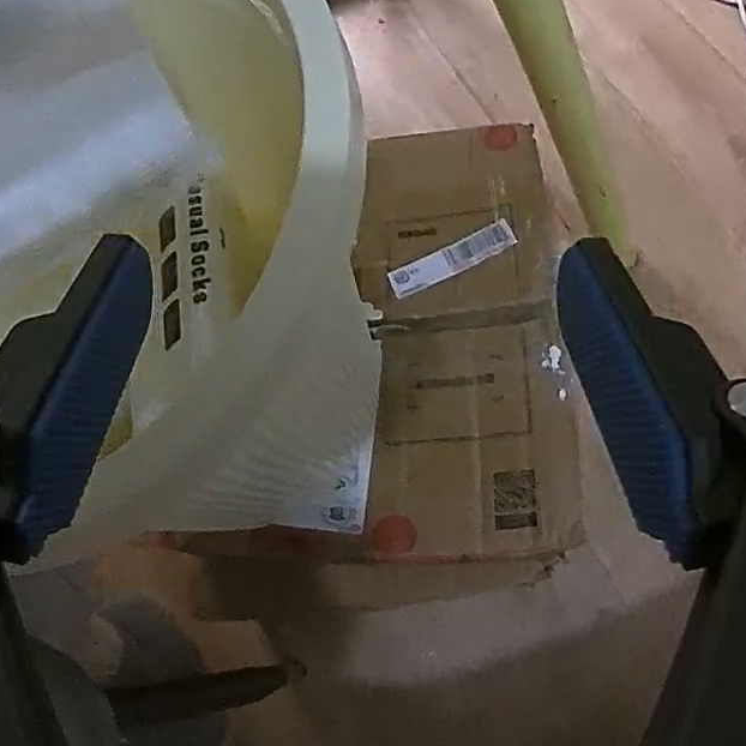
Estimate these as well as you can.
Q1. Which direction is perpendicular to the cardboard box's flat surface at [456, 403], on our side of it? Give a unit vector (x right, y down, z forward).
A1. x=-0.21, y=-0.23, z=-0.95

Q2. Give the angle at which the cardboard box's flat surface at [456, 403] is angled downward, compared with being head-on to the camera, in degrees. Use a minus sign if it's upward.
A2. -11

